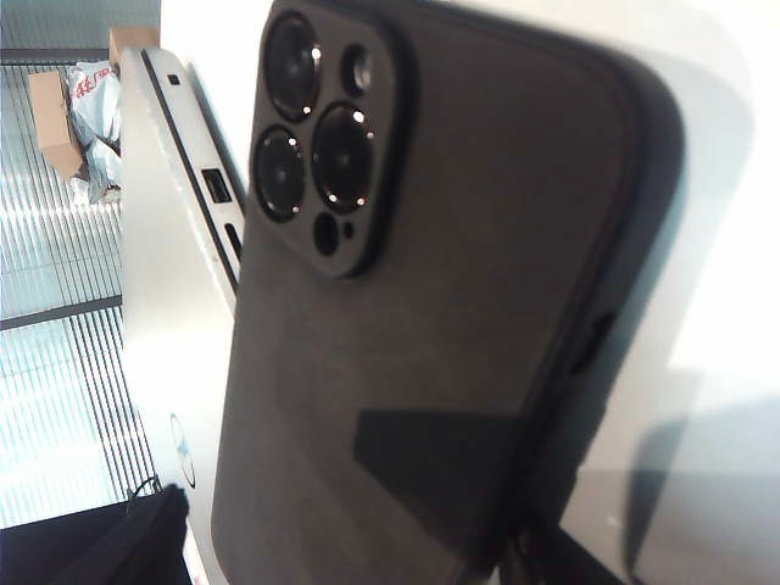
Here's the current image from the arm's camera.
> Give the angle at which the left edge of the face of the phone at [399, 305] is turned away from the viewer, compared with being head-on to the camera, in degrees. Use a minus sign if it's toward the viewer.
49
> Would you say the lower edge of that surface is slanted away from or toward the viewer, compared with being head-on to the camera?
away from the viewer
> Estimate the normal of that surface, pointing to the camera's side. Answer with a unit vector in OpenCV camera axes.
[-0.75, 0.19, -0.63]
